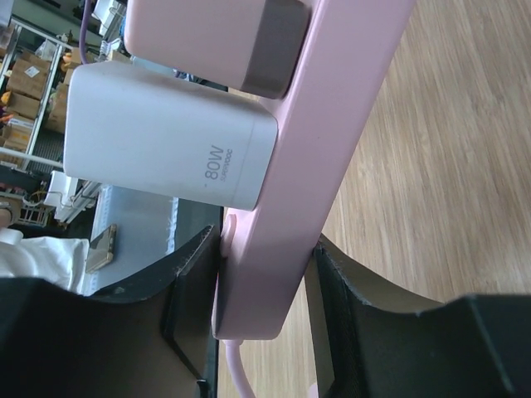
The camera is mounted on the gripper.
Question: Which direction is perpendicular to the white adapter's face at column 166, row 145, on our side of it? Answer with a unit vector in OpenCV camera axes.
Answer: [0.17, 0.34, -0.92]

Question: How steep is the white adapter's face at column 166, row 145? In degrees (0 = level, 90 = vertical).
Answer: 67°.

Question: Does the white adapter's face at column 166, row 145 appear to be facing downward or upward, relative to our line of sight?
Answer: Downward.

